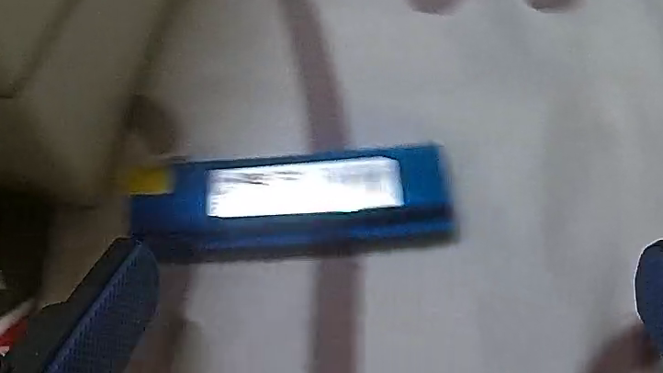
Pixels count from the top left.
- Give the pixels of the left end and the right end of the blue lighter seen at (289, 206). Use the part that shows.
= (129, 217) and (450, 189)
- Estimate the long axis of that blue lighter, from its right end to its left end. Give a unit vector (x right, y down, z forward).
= [-0.99, 0.10, 0.04]
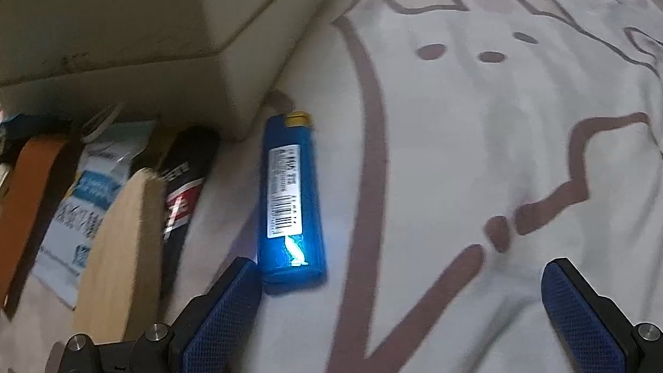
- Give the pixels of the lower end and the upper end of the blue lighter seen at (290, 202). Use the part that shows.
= (294, 293) and (292, 111)
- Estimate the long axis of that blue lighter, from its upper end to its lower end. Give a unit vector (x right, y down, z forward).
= [0.07, 0.80, -0.60]
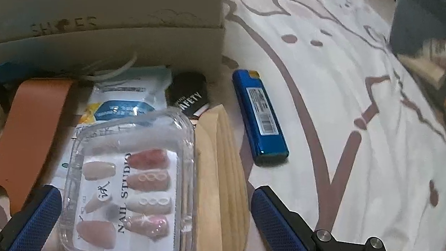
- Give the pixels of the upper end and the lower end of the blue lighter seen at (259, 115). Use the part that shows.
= (241, 68) and (273, 164)
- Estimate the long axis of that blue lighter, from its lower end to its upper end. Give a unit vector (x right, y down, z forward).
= [-0.14, -0.77, 0.62]
